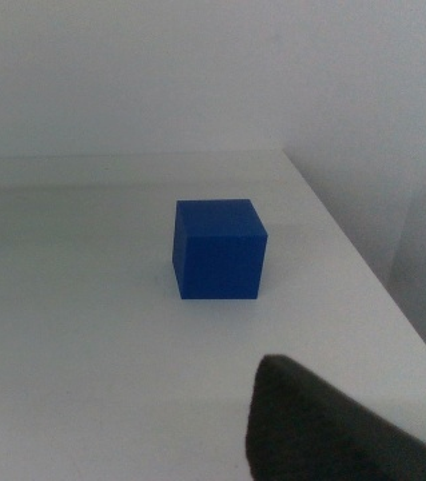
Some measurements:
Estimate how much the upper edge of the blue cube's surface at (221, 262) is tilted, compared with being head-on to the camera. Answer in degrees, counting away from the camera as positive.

-39

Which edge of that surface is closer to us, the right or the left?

The left edge

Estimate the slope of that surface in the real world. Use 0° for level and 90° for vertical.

85°

